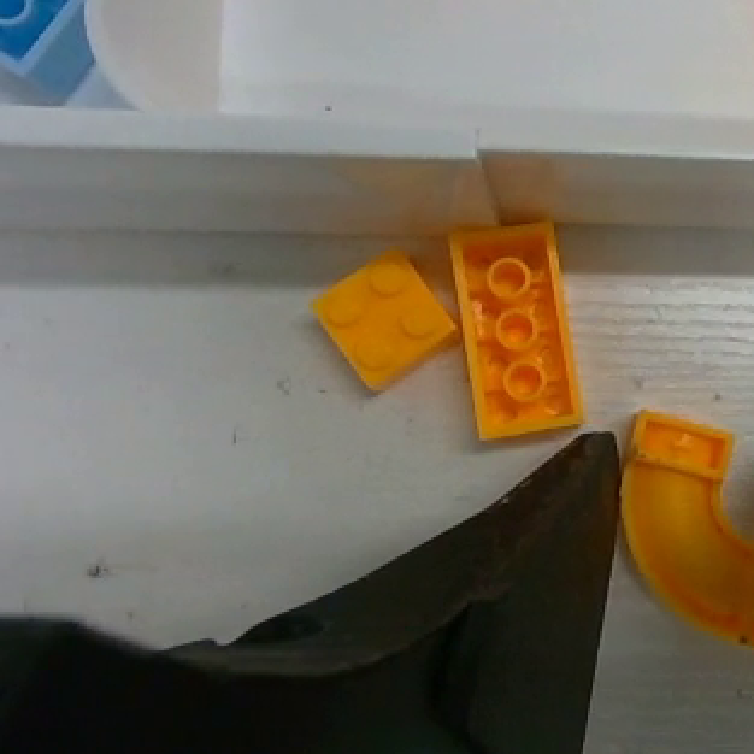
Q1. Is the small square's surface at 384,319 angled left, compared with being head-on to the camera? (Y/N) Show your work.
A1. Normal (right, down, forward): (-0.19, -0.06, -0.98)
Result: Y

